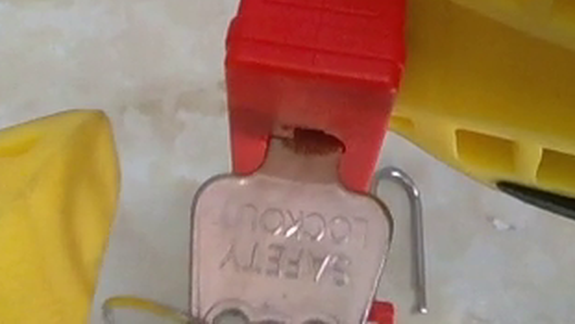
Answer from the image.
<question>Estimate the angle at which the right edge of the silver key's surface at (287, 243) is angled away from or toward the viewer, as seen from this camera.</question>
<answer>toward by 5°</answer>
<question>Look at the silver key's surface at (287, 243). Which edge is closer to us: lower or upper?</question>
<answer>upper</answer>
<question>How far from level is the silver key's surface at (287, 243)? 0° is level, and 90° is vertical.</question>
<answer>57°</answer>
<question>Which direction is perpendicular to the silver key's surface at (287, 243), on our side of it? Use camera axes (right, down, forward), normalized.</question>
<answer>(-0.07, 0.57, -0.82)</answer>
